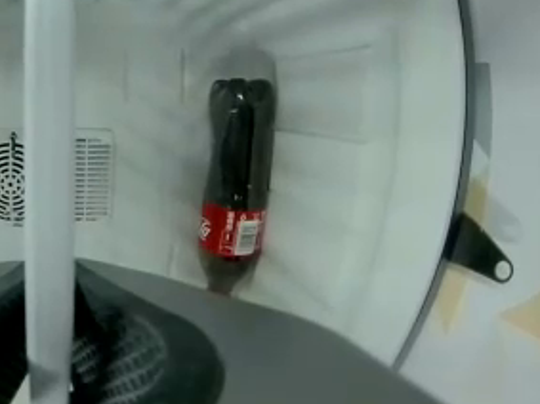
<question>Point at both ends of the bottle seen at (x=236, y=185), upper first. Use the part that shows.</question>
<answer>(x=239, y=79) and (x=221, y=293)</answer>
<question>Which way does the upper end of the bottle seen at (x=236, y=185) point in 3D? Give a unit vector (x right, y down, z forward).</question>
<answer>[0.11, -0.97, -0.22]</answer>
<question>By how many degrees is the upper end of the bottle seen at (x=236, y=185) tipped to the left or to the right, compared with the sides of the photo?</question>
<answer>right by 5 degrees</answer>
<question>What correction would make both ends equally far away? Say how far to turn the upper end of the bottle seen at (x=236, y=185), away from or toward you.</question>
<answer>turn it away from me by 11 degrees</answer>
